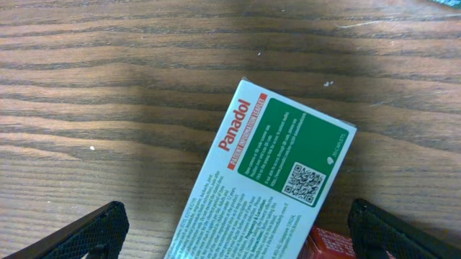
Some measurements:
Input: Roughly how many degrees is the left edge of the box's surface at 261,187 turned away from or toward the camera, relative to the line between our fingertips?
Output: away from the camera by 6 degrees
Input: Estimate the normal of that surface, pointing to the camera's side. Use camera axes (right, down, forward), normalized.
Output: [-0.11, -0.05, -0.99]
